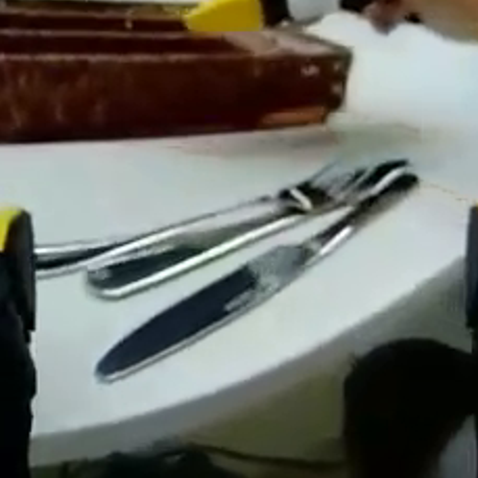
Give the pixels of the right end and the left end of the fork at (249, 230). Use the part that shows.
(405, 160) and (87, 282)
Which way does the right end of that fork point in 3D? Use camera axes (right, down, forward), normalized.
x=0.77, y=-0.31, z=0.55
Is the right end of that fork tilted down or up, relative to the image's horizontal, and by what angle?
21° up.
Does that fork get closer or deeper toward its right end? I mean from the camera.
Deeper.
